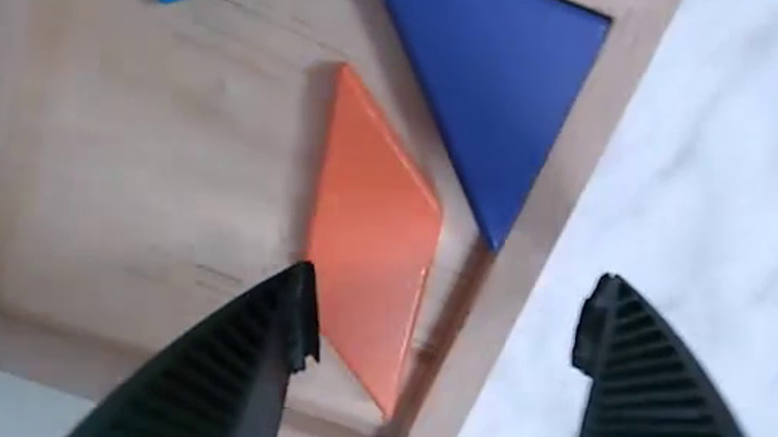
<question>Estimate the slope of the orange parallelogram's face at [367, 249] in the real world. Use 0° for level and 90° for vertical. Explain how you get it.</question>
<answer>Normal (right, down, forward): (0.00, 0.33, -0.94)
Up: (0.04, 0.34, -0.94)
Result: 2°.</answer>
